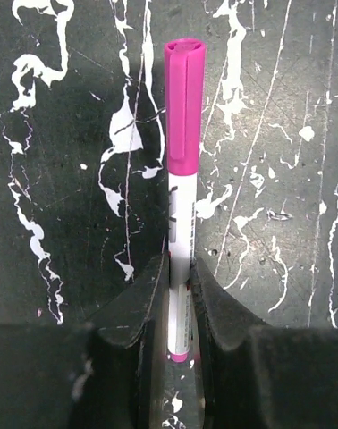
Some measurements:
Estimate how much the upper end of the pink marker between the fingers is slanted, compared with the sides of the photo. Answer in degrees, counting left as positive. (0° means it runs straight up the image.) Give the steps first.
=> Ends: upper <187, 38>; lower <177, 361>
Result: -2
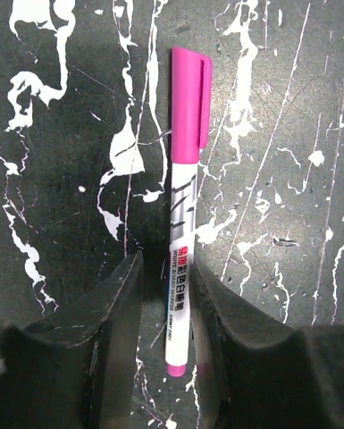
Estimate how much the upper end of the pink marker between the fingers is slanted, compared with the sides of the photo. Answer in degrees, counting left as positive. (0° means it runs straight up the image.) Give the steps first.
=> Ends: upper <193, 48>; lower <174, 376>
Result: -3
